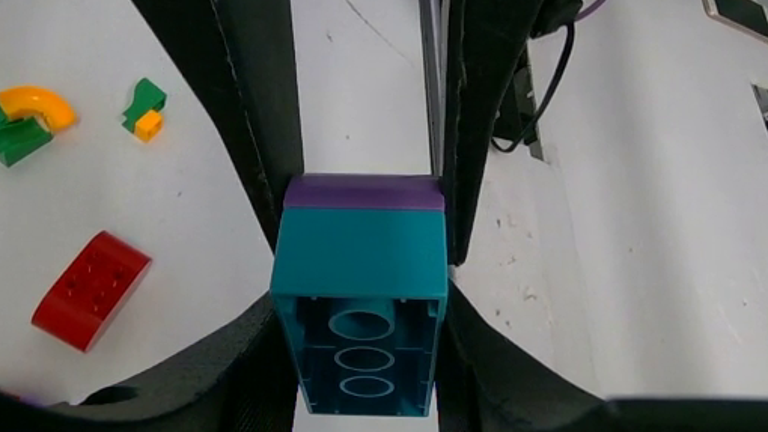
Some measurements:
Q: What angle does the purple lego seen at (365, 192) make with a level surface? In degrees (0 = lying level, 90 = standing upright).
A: 26 deg
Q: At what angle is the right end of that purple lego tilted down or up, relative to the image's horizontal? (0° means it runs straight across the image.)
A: 1 deg down
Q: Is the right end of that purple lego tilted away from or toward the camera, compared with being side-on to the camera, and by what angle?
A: 3 deg toward the camera
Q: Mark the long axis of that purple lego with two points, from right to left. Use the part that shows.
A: (443, 194) and (285, 190)
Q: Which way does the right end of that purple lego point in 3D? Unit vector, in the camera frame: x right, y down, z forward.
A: (1.00, 0.02, -0.03)
